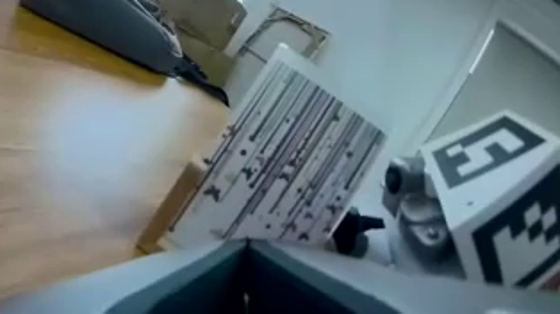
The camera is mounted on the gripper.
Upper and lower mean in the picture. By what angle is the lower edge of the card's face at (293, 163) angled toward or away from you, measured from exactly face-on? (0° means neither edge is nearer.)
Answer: 8° away from me
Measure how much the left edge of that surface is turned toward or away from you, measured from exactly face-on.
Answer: 12° toward me
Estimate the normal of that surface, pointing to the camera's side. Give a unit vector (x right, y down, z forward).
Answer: (0.17, 0.11, -0.98)
